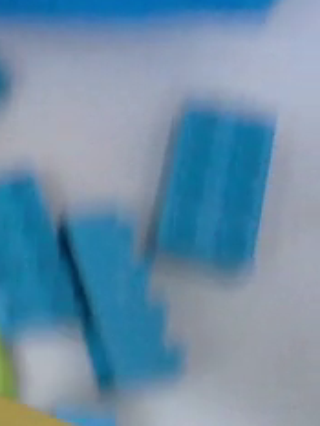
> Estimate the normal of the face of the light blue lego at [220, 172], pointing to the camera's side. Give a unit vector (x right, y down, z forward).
(0.21, -0.35, -0.92)
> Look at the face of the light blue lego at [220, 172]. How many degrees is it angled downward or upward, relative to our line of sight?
Upward by 24 degrees.
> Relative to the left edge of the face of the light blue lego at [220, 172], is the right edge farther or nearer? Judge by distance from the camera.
Farther.
